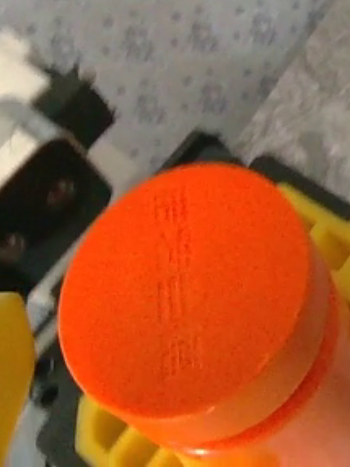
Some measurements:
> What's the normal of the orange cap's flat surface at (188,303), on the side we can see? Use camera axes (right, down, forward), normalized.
[-0.36, -0.45, -0.81]
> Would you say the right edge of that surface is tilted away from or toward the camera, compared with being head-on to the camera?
Toward.
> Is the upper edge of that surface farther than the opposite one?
Yep.
